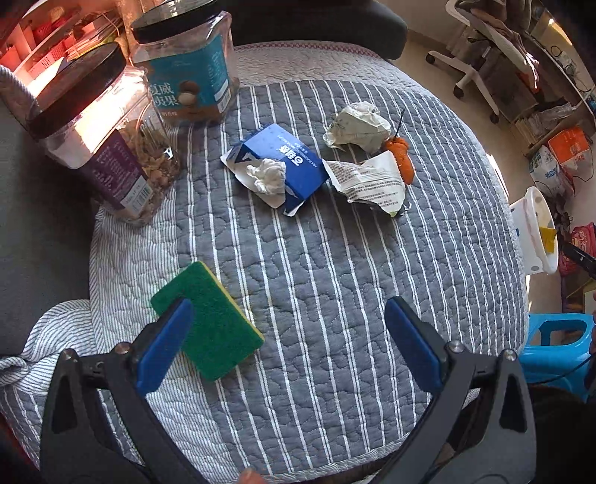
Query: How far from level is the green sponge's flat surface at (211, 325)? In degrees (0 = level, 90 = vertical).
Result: 1 deg
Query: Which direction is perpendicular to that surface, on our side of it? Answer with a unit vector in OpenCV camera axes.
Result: (0.13, -0.26, -0.96)
